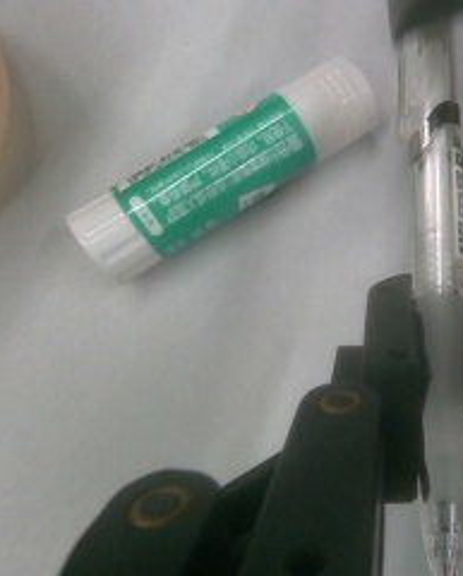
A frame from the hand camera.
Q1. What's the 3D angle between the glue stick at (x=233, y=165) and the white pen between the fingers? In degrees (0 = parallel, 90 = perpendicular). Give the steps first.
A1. Ends: right (x=366, y=80); left (x=91, y=256)
Axis, left to right (right, down, forward): x=0.81, y=-0.59, z=-0.01
Other ends: upper (x=431, y=23); lower (x=451, y=575)
Other axis, lower to upper: x=0.01, y=-0.99, z=0.13
Result: 54 deg.

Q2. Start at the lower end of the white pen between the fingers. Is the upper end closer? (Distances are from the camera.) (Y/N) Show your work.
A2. Ends: upper (x=431, y=23); lower (x=451, y=575)
Axis, lower to upper (right, down, forward): x=0.01, y=-0.99, z=0.13
Result: N

